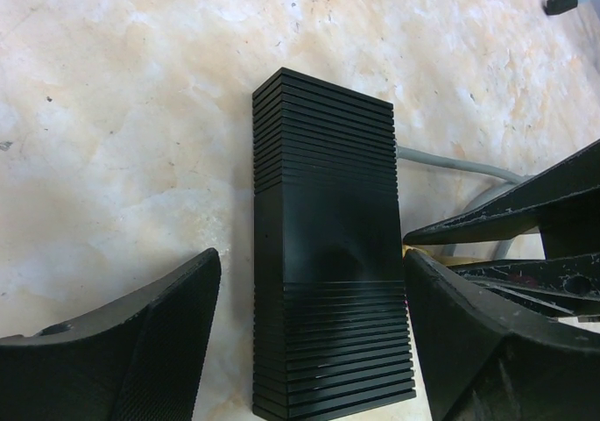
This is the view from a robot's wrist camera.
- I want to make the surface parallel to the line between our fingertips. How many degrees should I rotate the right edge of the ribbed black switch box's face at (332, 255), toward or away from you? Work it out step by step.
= Normal (right, down, forward): x=0.49, y=-0.18, z=-0.85
Line between the fingertips: x=1.00, y=0.00, z=-0.03
Result: turn it 31° toward me
